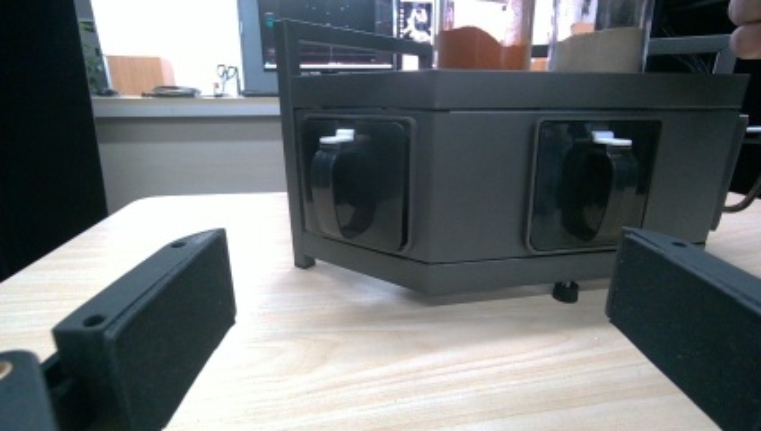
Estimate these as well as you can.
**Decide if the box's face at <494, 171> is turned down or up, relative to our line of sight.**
Down.

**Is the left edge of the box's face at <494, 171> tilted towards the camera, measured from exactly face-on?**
Yep.

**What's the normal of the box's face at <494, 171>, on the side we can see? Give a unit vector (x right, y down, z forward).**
x=0.21, y=0.24, z=-0.95

